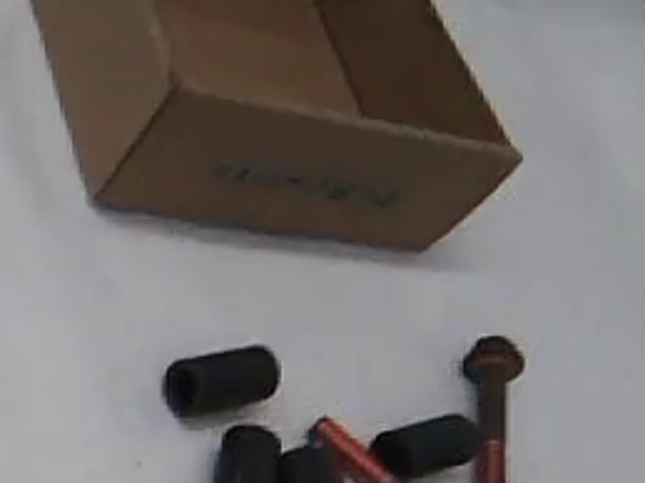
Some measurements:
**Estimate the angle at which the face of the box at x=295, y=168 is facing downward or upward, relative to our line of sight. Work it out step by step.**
Normal (right, down, forward): [0.29, 0.76, -0.58]
Result: 49 degrees downward

